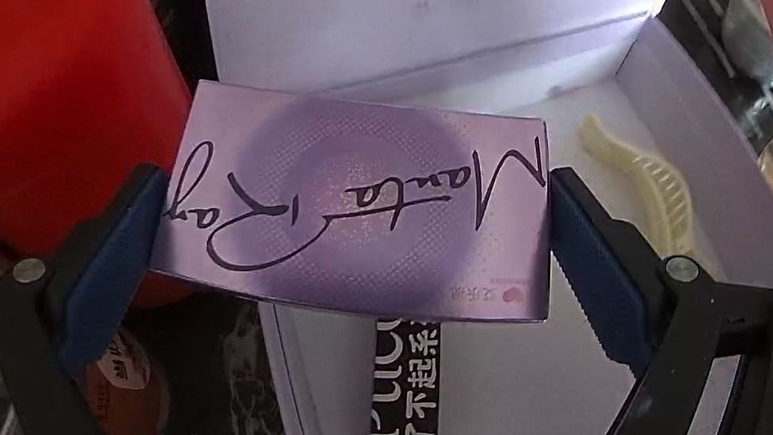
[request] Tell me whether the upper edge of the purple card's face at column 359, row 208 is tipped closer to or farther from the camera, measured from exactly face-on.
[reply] farther
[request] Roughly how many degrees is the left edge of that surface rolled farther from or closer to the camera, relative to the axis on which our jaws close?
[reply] 2 degrees farther
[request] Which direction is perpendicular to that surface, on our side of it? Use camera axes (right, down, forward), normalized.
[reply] (0.05, -0.21, -0.98)
